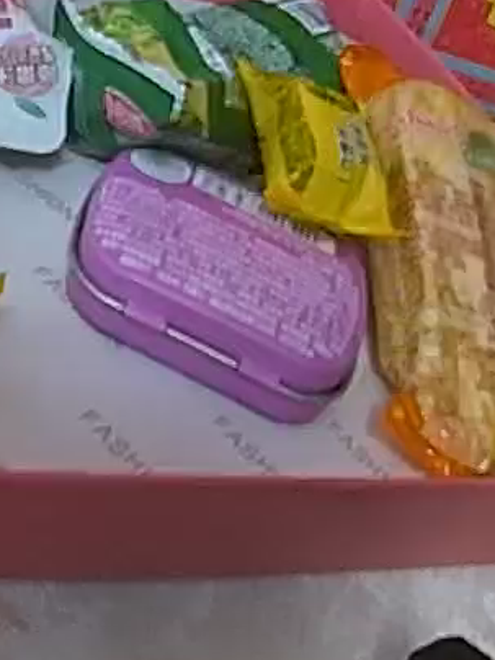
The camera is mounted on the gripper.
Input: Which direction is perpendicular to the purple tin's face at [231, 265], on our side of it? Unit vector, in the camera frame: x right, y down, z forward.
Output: [0.40, -0.65, -0.64]
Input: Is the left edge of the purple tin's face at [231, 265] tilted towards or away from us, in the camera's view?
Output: towards
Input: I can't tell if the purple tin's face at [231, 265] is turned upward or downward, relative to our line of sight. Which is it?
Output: up
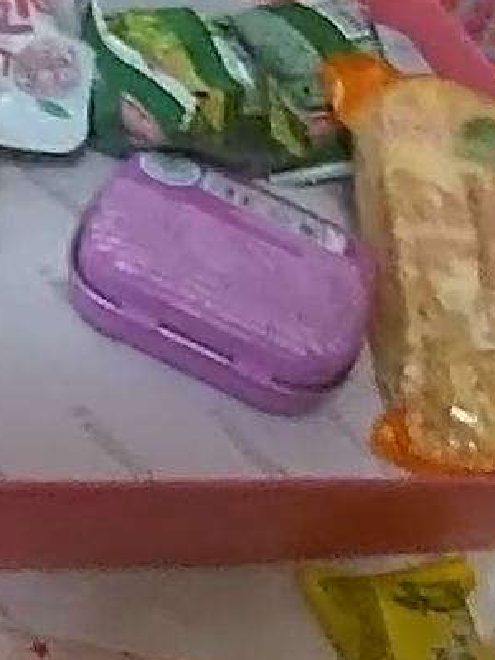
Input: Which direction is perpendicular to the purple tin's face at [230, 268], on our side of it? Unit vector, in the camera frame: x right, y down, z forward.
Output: [0.35, -0.63, -0.70]
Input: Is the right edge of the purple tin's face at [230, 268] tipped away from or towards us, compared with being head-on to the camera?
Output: away
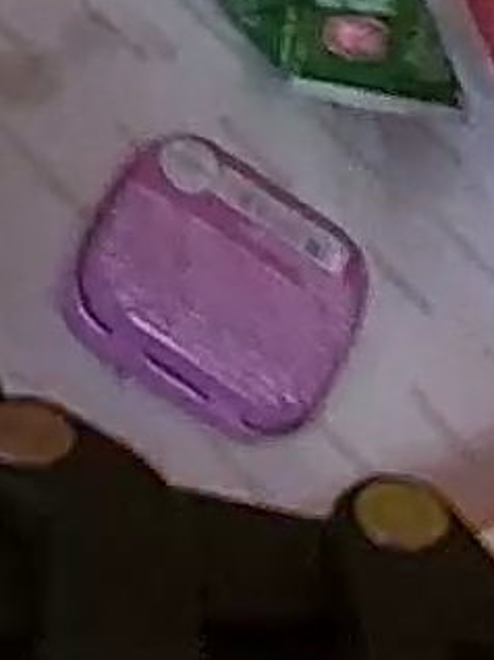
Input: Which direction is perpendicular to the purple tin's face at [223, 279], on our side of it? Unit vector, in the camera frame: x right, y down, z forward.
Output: [0.47, -0.33, -0.82]
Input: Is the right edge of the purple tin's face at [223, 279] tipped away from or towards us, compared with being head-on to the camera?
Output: away
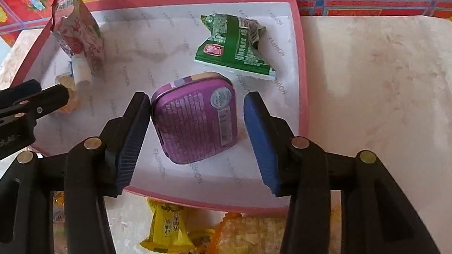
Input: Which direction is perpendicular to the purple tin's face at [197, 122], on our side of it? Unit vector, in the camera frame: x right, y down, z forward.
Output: [0.29, 0.64, -0.71]
